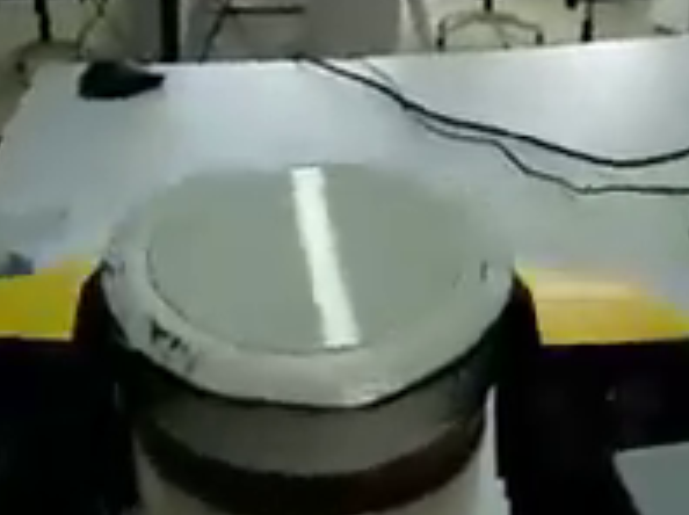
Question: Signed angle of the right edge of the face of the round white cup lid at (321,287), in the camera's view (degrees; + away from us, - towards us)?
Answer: 4

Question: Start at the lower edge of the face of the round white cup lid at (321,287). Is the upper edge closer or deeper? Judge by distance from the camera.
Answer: Deeper.

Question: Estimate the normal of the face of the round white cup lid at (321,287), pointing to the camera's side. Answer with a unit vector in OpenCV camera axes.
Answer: [0.07, -0.74, -0.67]

